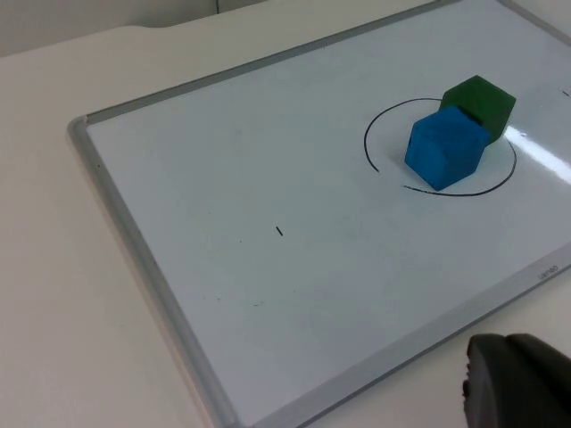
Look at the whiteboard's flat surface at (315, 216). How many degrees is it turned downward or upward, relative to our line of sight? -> upward by 41 deg
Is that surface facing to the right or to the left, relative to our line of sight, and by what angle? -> to the right by 3 deg
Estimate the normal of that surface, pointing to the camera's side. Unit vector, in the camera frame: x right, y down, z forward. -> (0.00, -0.66, -0.75)
